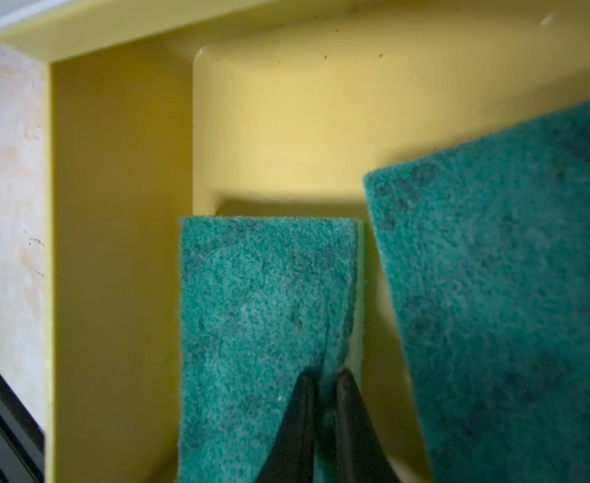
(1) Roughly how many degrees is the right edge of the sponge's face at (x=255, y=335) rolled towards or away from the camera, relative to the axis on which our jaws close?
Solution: towards by 14°
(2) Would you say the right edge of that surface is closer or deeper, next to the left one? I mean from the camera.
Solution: closer
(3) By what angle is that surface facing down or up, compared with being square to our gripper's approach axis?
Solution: up by 29°
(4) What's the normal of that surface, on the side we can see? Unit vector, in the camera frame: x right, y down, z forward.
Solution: (-0.36, -0.03, -0.93)
